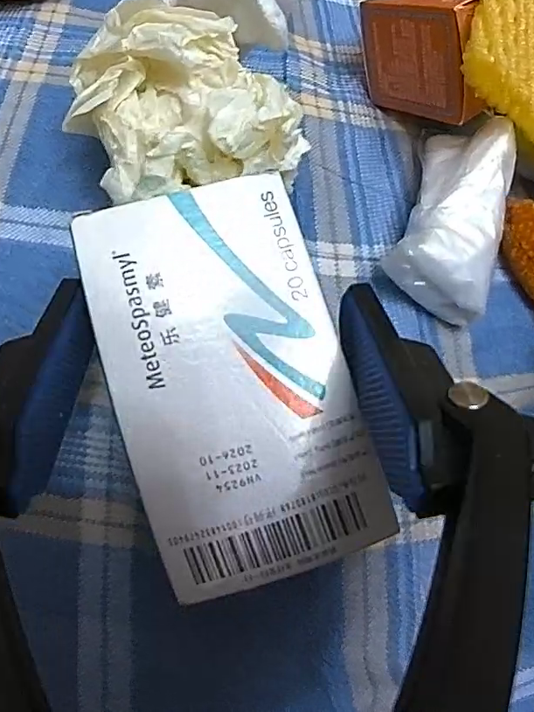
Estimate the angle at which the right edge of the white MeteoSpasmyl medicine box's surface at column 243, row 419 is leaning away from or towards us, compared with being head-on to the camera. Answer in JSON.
{"direction": "away", "degrees": 6}

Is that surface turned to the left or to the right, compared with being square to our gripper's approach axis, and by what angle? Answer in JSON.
{"direction": "right", "degrees": 5}

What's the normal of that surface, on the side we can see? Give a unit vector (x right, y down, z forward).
x=0.15, y=-0.11, z=-0.98

